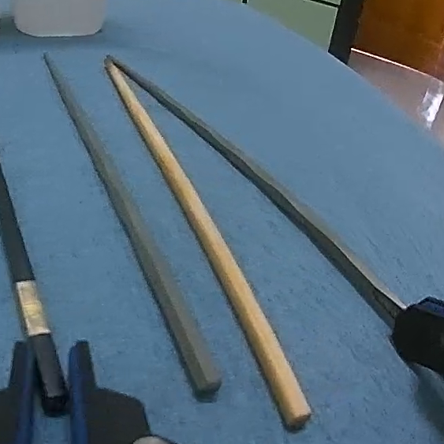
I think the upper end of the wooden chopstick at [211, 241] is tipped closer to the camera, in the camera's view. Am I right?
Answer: no
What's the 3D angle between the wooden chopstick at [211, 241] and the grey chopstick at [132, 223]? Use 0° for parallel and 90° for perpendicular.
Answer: 3°
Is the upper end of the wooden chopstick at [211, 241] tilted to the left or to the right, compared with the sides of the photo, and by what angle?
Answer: 29° left
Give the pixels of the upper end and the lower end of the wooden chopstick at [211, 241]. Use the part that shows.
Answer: [104, 62] and [302, 426]
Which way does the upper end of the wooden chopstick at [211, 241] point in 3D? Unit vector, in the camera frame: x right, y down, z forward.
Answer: x=-0.39, y=-0.64, z=0.66
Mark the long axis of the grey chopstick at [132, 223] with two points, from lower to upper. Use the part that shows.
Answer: [213, 395] and [44, 54]
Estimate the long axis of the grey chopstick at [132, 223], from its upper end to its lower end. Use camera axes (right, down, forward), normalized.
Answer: x=0.44, y=0.63, z=-0.64
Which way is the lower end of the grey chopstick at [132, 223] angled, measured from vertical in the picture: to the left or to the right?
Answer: right
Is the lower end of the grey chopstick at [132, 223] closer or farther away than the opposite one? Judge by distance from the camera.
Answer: closer
